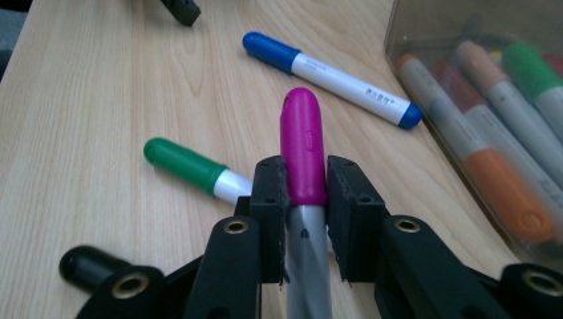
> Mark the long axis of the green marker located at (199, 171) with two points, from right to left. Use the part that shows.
(249, 196) and (145, 145)
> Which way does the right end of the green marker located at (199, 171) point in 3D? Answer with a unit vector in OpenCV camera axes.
x=0.89, y=0.40, z=-0.20
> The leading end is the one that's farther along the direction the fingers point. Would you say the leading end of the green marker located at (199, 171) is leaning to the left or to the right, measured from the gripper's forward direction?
to the left
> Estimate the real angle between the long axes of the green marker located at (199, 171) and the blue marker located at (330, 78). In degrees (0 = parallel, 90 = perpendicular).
9°
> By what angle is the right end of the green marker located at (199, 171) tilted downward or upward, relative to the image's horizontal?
downward by 26°
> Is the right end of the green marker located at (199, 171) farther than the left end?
no
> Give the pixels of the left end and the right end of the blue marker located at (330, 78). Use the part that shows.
(243, 38) and (419, 120)
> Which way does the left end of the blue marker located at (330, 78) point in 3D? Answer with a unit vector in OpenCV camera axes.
x=-0.82, y=-0.49, z=0.30
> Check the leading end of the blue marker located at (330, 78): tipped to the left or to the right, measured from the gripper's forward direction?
to the left
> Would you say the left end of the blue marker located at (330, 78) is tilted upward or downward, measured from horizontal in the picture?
upward
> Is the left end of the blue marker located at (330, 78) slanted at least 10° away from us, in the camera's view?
yes
